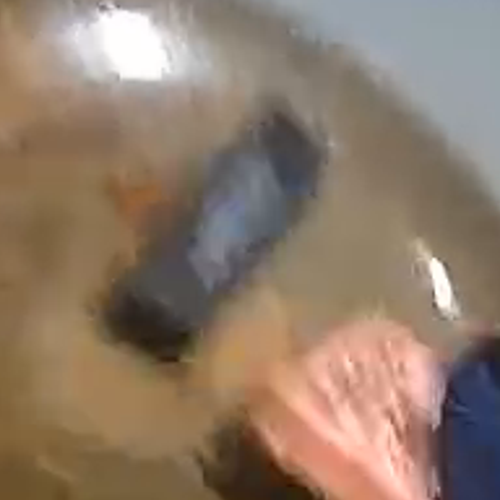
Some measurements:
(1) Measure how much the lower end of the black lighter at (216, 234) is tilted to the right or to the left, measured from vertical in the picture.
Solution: to the left by 37 degrees
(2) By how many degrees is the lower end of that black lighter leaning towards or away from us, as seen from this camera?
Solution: towards us by 38 degrees
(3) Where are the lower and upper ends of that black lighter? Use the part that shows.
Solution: (127, 348) and (303, 119)
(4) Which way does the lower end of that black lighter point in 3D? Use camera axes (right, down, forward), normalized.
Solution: x=-0.46, y=0.63, z=-0.62
